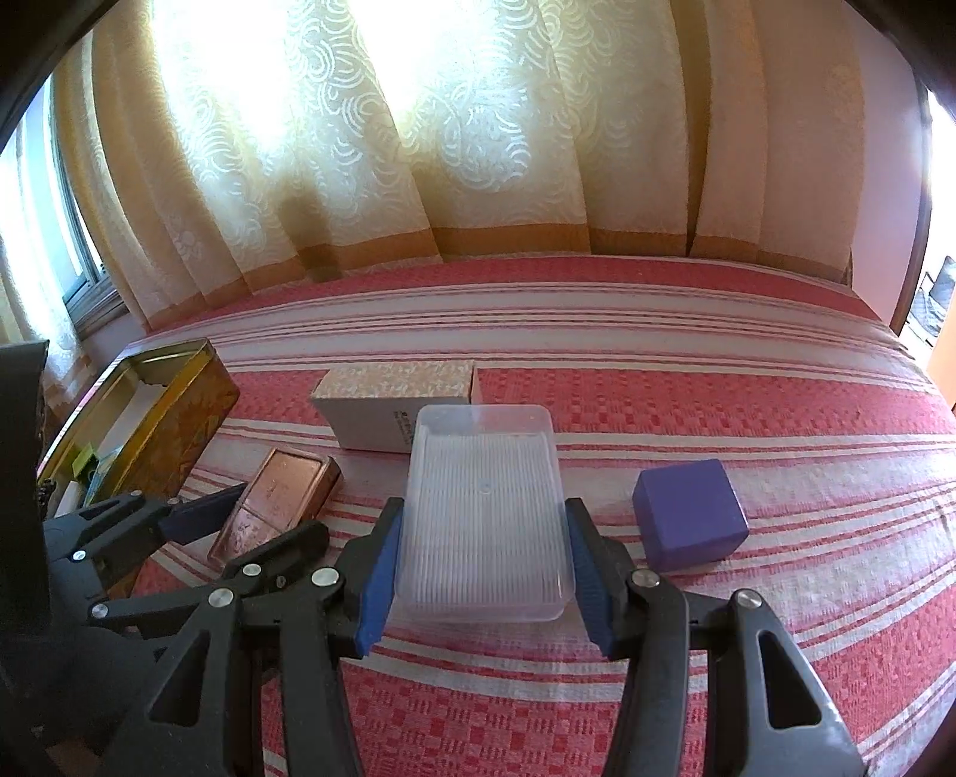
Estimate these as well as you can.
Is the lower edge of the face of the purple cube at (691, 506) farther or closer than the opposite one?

Closer.

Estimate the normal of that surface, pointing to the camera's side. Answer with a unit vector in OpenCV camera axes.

x=-0.15, y=-0.74, z=-0.66

